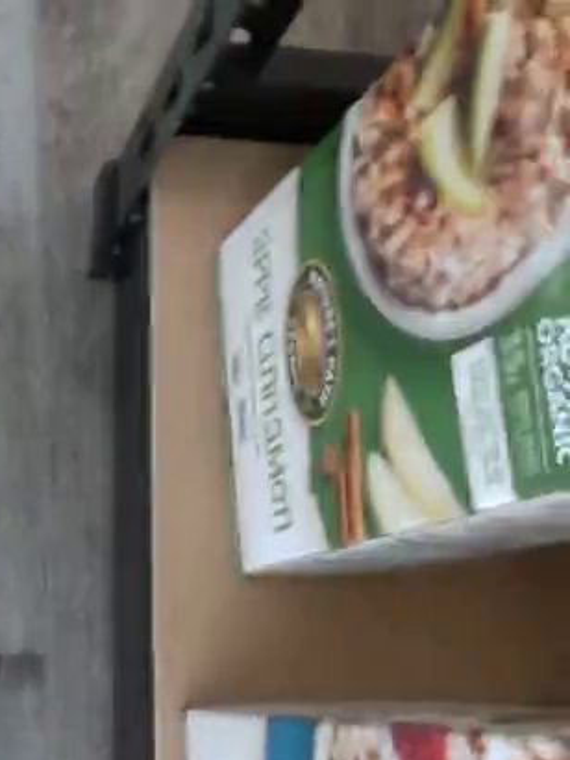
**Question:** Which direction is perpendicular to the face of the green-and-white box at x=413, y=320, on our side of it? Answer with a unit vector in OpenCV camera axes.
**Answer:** x=-0.91, y=-0.02, z=-0.41

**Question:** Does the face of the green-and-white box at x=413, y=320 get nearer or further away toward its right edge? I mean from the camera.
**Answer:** Nearer

